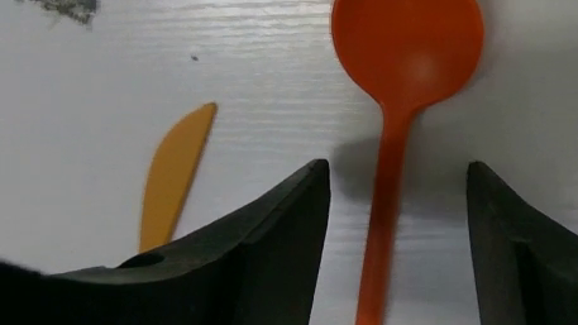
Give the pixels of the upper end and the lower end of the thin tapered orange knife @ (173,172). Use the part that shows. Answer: (199,98) and (147,252)
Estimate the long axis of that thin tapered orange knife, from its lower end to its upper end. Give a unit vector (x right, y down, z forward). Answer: x=0.33, y=-0.83, z=-0.45
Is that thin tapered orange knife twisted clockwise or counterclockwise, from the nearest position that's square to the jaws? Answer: Clockwise.
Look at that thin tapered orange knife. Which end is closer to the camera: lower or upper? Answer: Upper.
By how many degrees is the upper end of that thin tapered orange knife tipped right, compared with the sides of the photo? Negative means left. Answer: 19
